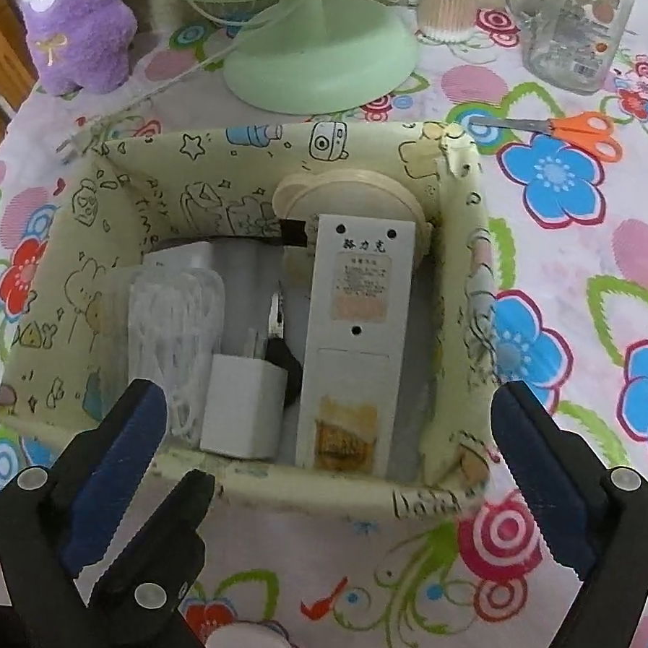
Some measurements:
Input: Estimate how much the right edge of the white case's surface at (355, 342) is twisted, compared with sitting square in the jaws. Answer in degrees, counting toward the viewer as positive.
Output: 9
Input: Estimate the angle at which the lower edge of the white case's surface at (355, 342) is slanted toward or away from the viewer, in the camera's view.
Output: 6 deg away
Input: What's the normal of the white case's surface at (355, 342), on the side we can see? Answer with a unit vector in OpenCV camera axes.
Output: (-0.16, 0.06, -0.98)
